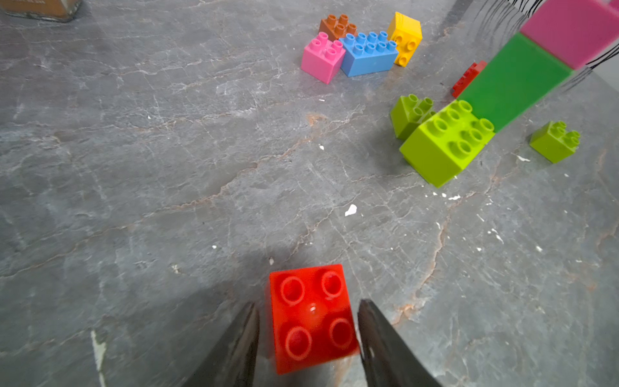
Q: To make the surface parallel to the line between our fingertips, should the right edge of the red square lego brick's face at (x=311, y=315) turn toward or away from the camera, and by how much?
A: turn it toward the camera by 7°
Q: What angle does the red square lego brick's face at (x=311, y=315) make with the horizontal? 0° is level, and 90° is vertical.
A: 6°
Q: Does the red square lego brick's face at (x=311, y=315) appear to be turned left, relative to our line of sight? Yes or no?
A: no
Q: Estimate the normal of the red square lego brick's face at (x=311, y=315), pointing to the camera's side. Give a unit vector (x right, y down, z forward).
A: [0.13, -0.49, -0.86]
